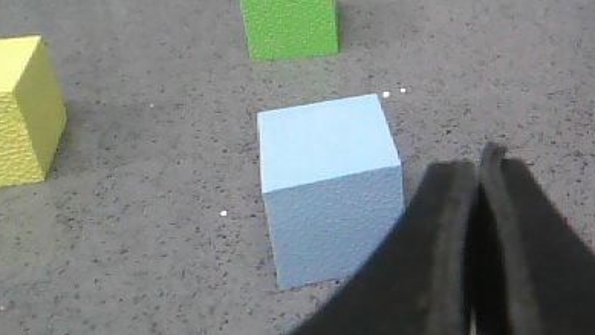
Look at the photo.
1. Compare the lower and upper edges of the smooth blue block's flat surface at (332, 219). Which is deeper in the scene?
the lower edge
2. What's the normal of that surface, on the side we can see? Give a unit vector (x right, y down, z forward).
x=0.09, y=0.61, z=-0.79
